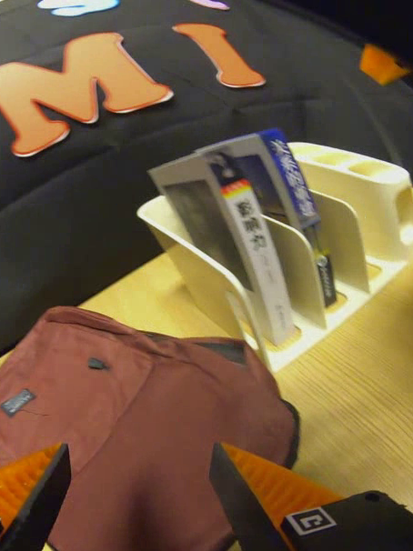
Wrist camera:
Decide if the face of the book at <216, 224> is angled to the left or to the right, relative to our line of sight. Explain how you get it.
Normal (right, down, forward): (-0.85, 0.47, -0.26)
Result: left

